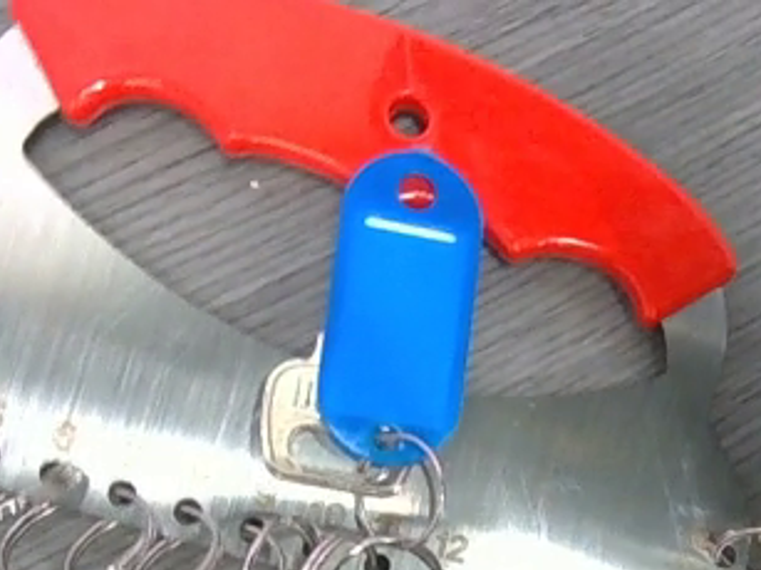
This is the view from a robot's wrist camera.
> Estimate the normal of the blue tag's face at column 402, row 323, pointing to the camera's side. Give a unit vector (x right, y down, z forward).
[0.04, -0.30, -0.95]
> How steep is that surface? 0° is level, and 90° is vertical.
0°
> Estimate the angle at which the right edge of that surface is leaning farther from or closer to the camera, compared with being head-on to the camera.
farther from the camera by 4°
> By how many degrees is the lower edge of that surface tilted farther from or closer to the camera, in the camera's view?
closer to the camera by 16°
